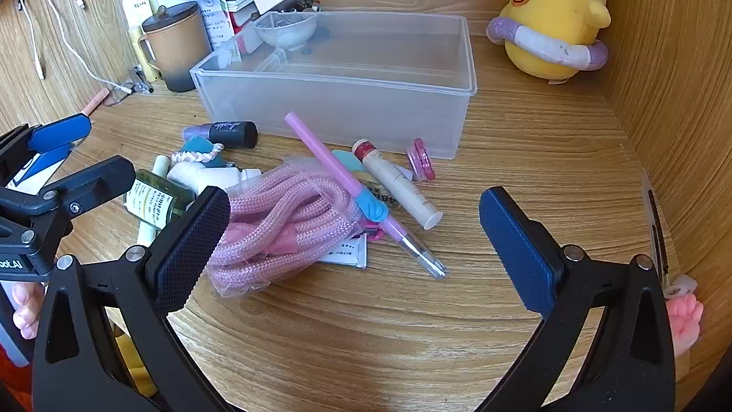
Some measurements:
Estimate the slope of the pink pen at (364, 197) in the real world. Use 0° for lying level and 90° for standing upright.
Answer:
23 deg
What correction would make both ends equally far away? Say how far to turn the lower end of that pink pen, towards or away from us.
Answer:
turn it away from us by 7 deg
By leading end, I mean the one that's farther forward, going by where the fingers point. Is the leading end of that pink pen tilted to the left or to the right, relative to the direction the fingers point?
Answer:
left
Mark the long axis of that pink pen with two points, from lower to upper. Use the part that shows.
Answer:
(444, 276) and (287, 114)
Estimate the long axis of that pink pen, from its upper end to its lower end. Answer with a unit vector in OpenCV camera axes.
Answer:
x=0.69, y=0.72, z=-0.08
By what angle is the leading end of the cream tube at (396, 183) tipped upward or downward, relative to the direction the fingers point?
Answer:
up by 22 deg
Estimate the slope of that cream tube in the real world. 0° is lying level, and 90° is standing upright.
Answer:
4 deg
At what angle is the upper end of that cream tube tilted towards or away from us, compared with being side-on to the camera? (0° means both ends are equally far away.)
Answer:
away by 27 deg
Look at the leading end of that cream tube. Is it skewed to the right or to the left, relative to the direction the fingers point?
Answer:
left
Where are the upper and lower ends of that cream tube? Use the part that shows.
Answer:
(356, 142) and (436, 224)
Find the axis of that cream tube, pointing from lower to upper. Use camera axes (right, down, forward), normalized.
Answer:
x=-0.57, y=-0.69, z=0.44
